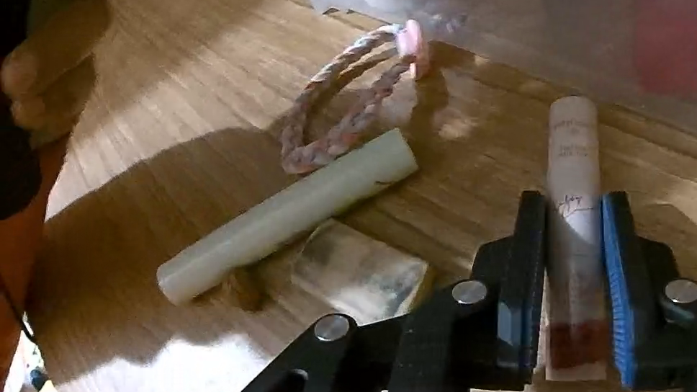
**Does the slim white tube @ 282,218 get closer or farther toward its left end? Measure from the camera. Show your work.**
Ends: left 162,292; right 407,145
Axis, right to left (right, down, forward): [-0.85, 0.49, 0.16]
Result: Farther

